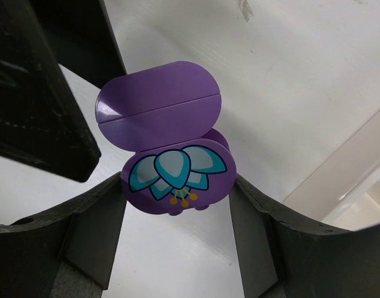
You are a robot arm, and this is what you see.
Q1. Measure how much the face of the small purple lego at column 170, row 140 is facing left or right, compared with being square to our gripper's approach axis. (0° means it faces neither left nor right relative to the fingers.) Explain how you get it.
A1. Normal (right, down, forward): [-0.04, 0.32, -0.95]
Fingers: [0.00, -0.77, 0.64]
Result: left by 3 degrees

